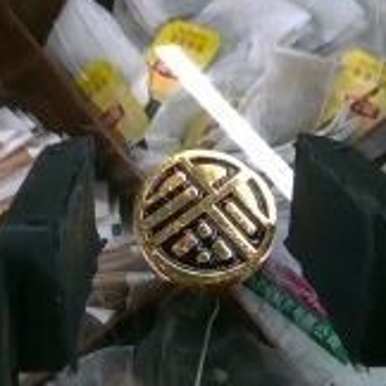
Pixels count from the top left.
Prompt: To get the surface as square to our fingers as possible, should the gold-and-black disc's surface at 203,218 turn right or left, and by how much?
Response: turn it right by 9 deg

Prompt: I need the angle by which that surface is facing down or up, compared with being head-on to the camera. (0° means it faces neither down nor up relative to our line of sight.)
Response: up by 13 deg

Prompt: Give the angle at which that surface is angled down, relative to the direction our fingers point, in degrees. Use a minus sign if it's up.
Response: -40

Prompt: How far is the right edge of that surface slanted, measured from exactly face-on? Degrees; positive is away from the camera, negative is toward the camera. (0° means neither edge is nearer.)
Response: -1

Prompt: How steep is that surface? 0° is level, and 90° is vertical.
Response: 8 deg

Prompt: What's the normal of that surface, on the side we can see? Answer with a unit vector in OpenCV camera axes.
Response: x=-0.03, y=-0.28, z=-0.96

